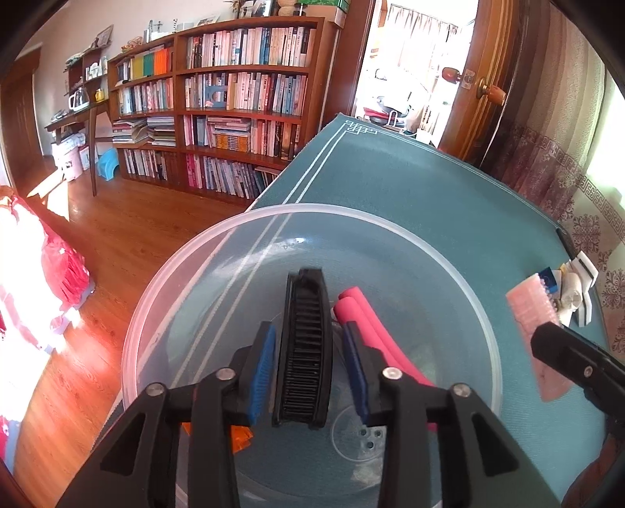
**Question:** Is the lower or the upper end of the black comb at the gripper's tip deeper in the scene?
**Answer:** upper

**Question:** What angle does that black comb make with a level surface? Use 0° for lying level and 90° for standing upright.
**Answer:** 2°

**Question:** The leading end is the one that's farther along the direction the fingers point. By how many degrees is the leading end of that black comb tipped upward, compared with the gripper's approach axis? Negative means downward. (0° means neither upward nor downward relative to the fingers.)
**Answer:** 37

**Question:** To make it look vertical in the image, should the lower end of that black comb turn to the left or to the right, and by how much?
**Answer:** turn it right by 3°

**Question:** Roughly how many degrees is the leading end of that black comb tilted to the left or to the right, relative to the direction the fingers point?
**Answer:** right by 4°

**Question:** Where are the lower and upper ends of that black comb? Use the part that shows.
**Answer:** x=301, y=427 and x=310, y=268

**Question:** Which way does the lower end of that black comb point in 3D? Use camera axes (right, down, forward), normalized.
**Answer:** [-0.04, 0.75, -0.66]

